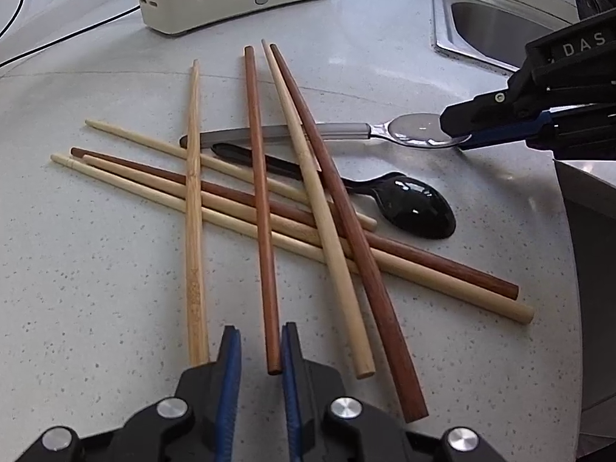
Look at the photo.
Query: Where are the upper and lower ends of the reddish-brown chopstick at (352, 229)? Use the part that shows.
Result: (271, 44) and (416, 420)
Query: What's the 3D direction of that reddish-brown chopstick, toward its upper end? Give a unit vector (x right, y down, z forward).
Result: x=-0.23, y=-0.77, z=0.60
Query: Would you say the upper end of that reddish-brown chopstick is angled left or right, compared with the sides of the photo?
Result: Left.
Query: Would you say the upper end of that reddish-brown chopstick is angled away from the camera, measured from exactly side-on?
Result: Yes.
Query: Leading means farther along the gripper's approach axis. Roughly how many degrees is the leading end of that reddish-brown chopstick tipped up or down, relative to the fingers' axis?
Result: 38 degrees up.
